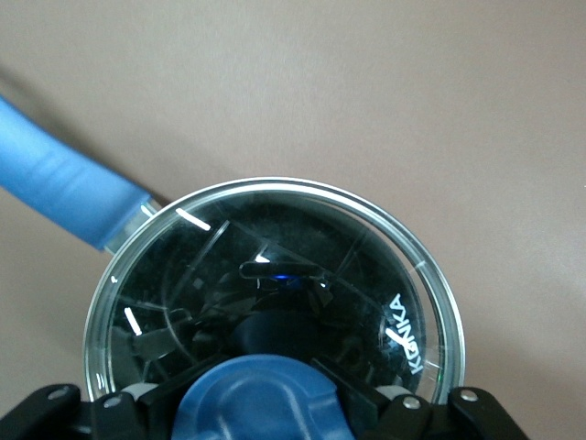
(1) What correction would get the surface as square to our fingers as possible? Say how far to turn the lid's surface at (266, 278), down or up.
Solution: turn it 7 degrees down
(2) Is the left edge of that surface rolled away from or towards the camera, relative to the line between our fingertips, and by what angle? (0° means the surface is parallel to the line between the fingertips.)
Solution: 4 degrees towards the camera
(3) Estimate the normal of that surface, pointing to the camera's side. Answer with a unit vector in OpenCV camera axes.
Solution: x=0.05, y=-0.05, z=-1.00
